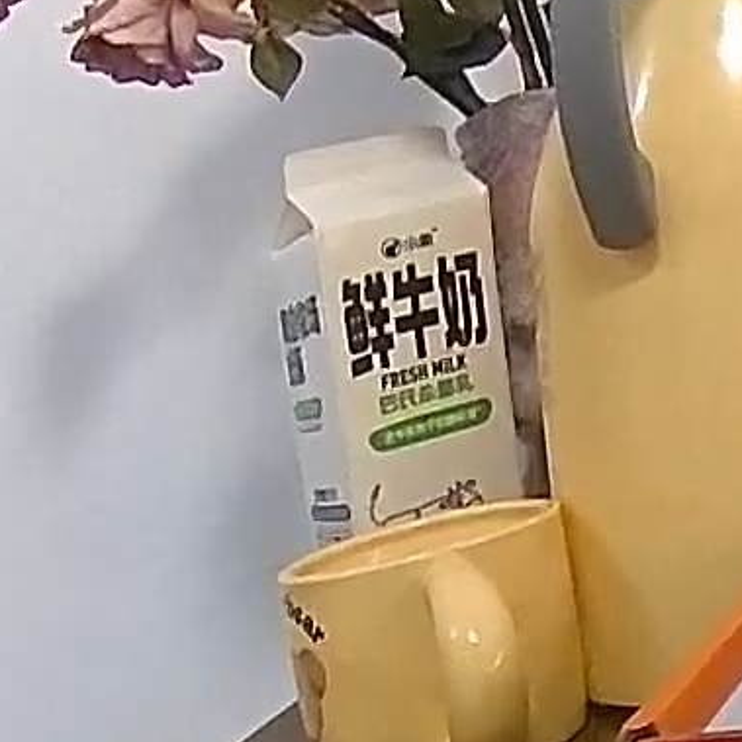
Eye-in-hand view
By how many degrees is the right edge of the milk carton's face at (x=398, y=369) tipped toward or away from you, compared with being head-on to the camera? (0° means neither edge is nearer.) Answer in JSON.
{"direction": "away", "degrees": 17}
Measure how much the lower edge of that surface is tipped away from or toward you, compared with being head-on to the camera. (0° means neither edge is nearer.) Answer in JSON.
{"direction": "toward", "degrees": 4}
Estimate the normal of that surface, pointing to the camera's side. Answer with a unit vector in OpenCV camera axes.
x=0.28, y=-0.07, z=-0.96
